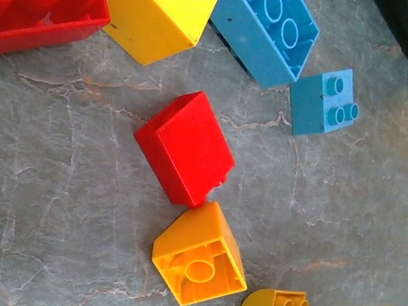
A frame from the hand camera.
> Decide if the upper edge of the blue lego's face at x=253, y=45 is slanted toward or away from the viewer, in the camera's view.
toward
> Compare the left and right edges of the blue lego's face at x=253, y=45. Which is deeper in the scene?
left
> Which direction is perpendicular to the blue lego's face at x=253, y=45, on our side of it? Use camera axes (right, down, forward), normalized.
[-0.41, 0.82, -0.41]
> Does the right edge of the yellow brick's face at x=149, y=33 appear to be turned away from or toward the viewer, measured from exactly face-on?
toward
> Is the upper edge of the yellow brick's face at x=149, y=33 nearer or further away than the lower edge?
nearer
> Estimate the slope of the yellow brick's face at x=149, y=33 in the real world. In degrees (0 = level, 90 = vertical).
90 deg
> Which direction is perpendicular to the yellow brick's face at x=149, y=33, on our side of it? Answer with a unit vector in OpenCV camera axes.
[-0.34, 0.87, -0.37]
